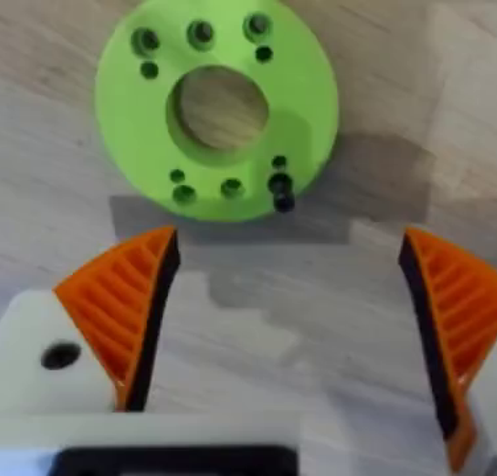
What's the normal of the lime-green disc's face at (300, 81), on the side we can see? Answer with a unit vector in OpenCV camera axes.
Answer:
x=-0.01, y=0.53, z=-0.85
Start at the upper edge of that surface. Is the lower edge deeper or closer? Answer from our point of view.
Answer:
Deeper
